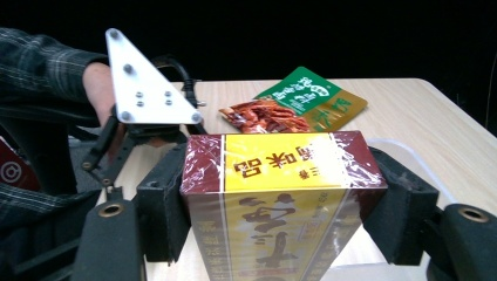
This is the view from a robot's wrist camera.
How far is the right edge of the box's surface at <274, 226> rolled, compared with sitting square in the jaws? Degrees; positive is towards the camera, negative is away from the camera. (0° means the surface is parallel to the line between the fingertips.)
-3

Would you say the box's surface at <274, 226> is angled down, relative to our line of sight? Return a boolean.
true

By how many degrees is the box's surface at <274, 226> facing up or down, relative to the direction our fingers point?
26 degrees down

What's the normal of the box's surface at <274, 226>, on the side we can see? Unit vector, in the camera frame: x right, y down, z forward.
[0.05, 0.69, -0.72]

